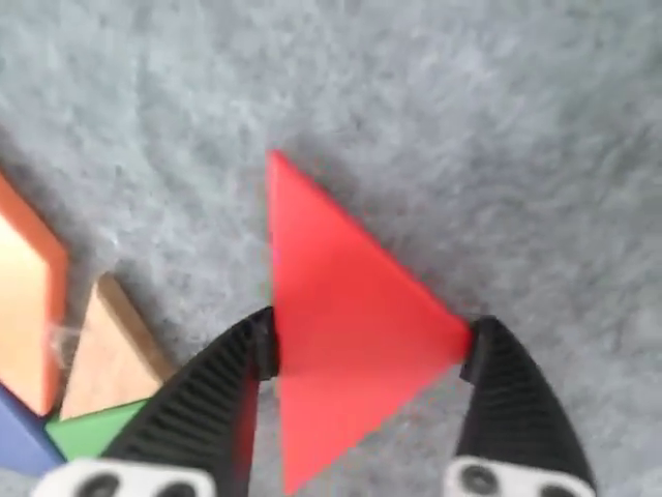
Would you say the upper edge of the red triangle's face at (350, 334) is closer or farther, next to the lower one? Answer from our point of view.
Closer.
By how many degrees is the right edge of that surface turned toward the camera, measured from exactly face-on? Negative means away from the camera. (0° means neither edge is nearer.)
1
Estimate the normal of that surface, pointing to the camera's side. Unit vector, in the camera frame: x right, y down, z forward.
[-0.05, 0.44, -0.90]
